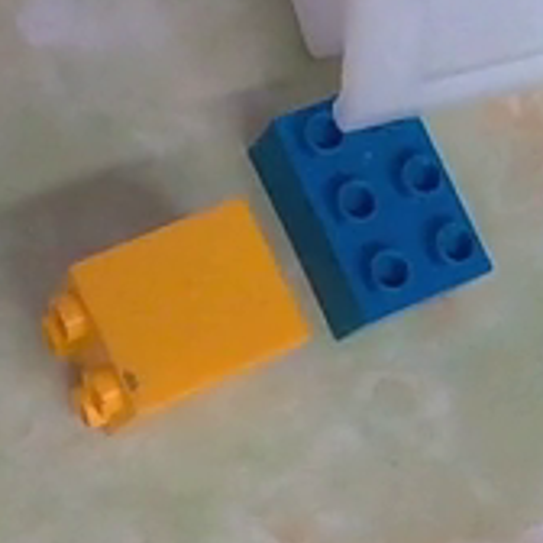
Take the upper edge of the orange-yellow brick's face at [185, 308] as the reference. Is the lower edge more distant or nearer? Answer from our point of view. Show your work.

Normal (right, down, forward): [0.26, -0.30, -0.92]
Result: nearer

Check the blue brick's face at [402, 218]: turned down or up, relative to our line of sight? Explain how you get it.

Normal (right, down, forward): [0.29, -0.25, -0.92]
Result: up

